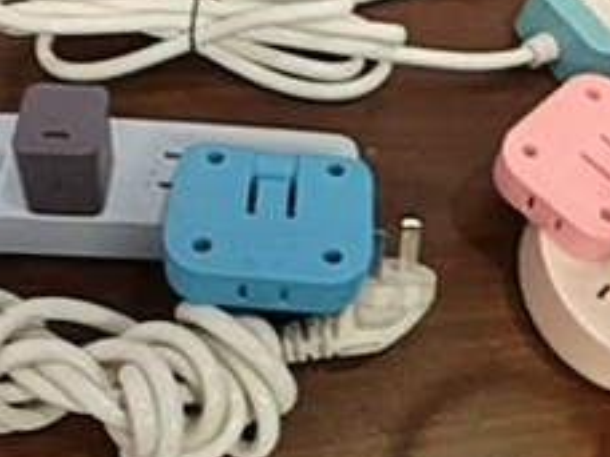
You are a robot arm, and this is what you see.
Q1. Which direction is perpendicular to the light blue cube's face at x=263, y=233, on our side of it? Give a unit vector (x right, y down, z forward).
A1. [0.10, -0.63, -0.77]

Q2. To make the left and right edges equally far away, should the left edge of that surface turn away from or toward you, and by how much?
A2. Turn it away from me by 5°

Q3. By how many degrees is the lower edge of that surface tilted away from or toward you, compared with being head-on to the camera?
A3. Toward by 39°

